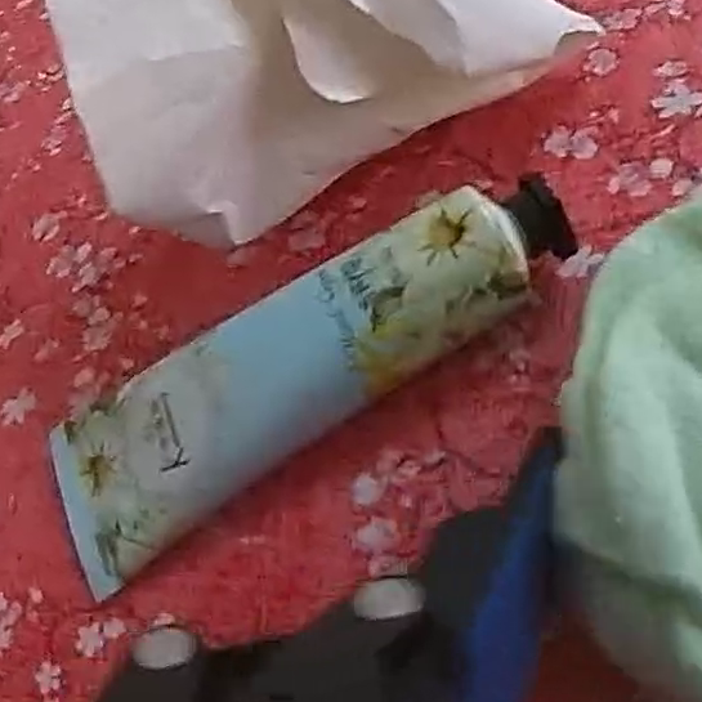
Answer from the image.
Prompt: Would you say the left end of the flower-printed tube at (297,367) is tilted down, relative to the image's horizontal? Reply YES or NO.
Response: YES

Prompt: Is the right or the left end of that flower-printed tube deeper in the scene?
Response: The left end.

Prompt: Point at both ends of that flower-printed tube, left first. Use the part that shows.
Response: (53,536) and (558,207)

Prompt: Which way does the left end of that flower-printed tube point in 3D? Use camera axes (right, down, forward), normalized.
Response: x=-0.84, y=0.52, z=0.17

